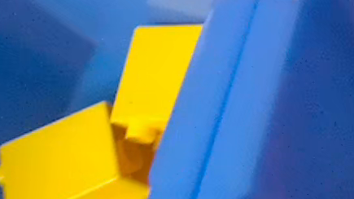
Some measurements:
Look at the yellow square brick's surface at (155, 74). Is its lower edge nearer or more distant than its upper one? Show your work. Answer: Normal (right, down, forward): x=-0.52, y=-0.32, z=-0.79
Result: nearer
